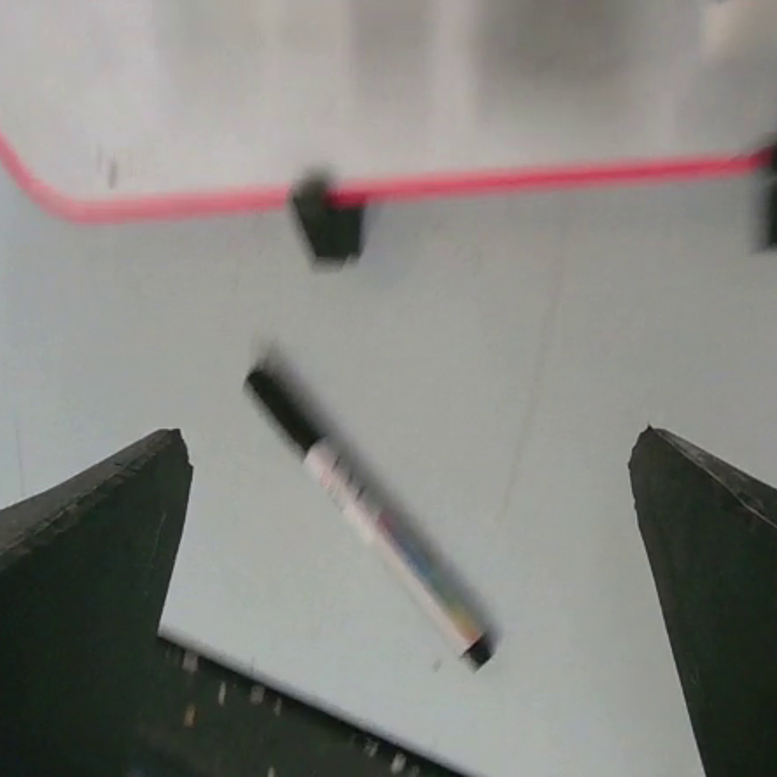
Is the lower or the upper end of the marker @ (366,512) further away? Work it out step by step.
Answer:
Ends: upper (249,371); lower (489,659)
Axis, lower to upper (right, down, forward): x=-0.64, y=-0.71, z=0.28
Result: the upper end
